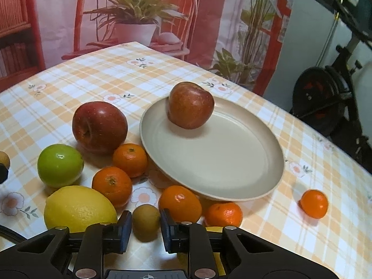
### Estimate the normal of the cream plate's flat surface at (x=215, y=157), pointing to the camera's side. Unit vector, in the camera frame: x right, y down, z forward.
[0.19, -0.72, -0.67]

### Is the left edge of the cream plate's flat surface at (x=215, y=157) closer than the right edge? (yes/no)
Yes

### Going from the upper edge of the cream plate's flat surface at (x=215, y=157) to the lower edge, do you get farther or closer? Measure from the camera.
Closer

